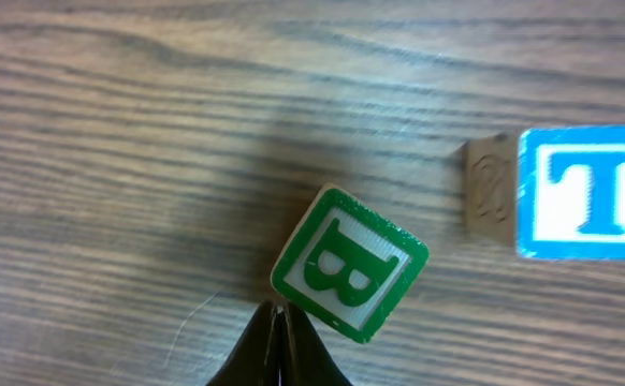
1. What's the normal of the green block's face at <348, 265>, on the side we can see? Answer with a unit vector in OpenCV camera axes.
[0.07, -0.02, -1.00]
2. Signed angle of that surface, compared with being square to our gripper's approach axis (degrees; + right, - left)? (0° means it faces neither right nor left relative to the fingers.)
-1
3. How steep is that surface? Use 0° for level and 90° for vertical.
6°
